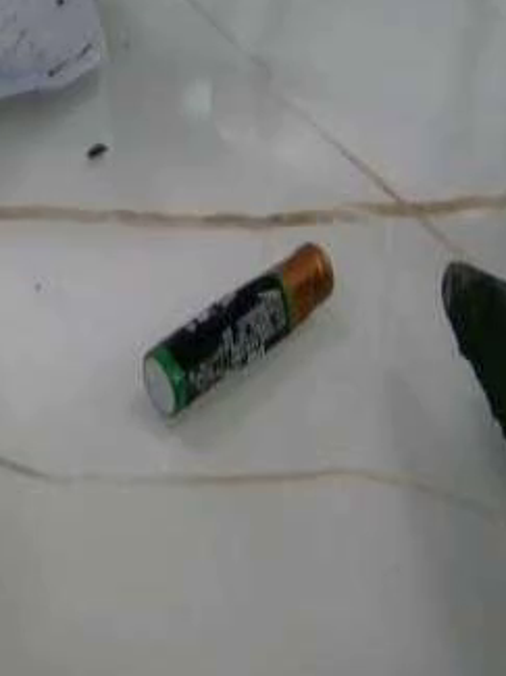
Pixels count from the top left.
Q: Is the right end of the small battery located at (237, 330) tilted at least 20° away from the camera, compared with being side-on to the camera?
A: Yes
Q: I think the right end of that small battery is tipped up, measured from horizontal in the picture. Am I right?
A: Yes
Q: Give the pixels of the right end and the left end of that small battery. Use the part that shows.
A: (331, 263) and (147, 393)
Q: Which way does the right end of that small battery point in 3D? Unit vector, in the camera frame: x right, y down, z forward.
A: x=0.70, y=-0.39, z=0.60
